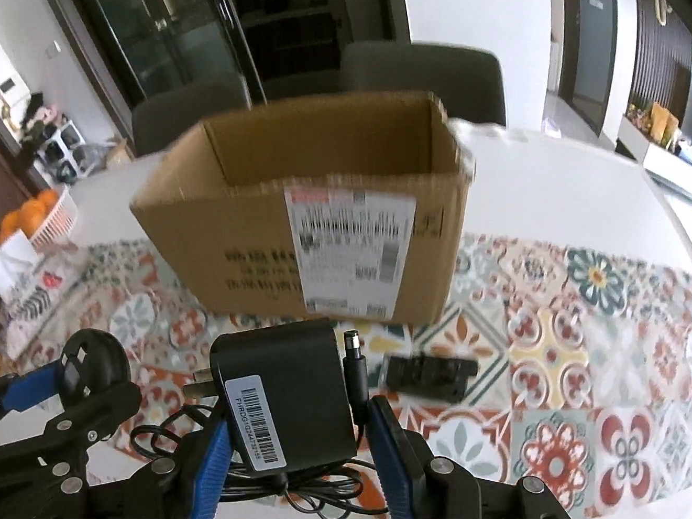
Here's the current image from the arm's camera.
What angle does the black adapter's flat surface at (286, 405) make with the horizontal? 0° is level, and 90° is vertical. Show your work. Normal (right, down, forward): [0.16, -0.24, -0.96]
Up: [-0.11, -0.65, -0.75]
Result: 31°.
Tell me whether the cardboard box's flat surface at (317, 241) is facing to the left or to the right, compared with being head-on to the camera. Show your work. Normal (right, down, forward): [-0.12, 0.75, -0.65]
Result: To the left.
